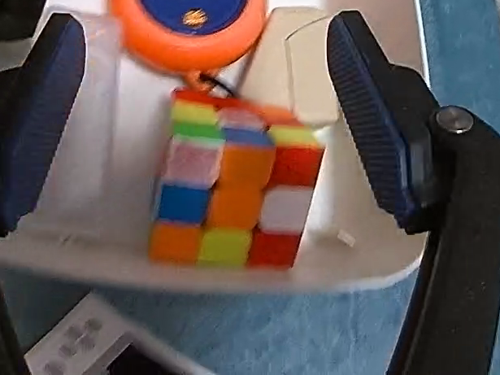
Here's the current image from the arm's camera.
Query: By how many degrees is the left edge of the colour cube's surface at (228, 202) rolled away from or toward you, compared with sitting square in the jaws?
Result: toward by 4 degrees
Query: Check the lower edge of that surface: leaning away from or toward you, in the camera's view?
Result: away
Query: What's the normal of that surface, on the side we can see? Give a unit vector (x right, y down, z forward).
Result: [0.15, 0.42, -0.90]
